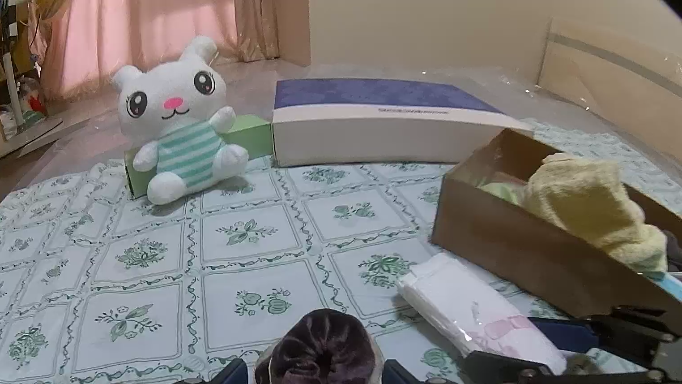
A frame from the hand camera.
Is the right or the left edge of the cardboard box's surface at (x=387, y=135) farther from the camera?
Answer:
right
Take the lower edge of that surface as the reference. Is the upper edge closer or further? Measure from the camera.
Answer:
closer
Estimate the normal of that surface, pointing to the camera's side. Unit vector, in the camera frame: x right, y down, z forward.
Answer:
(0.14, 0.39, -0.91)
